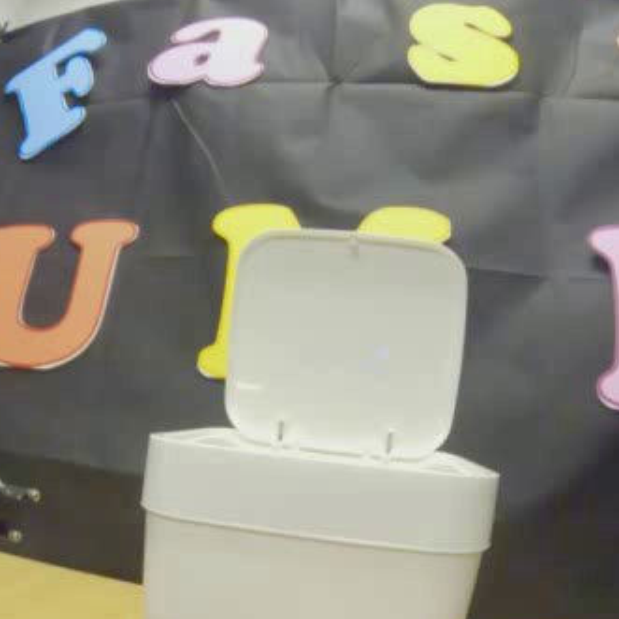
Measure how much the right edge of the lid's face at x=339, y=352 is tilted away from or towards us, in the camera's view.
4° towards
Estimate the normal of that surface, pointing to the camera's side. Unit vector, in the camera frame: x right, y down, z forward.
[-0.11, -0.14, -0.98]
